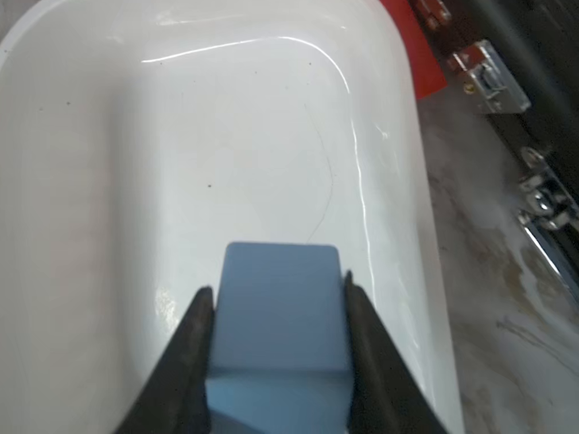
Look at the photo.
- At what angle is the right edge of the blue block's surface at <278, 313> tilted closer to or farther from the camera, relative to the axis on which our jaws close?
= 3 deg farther from the camera.
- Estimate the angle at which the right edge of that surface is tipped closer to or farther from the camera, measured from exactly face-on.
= 3 deg farther from the camera.
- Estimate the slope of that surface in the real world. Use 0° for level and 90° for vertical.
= 56 deg.
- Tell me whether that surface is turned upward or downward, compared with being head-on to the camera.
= Upward.
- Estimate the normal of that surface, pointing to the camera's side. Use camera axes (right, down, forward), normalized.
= (0.07, -0.69, -0.72)
